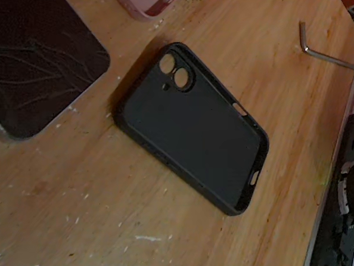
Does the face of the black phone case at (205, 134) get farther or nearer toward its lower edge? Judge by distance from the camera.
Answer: nearer
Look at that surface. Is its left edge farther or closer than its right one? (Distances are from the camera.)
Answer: closer
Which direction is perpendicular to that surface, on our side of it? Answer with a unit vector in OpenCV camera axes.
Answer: x=0.69, y=-0.14, z=-0.71
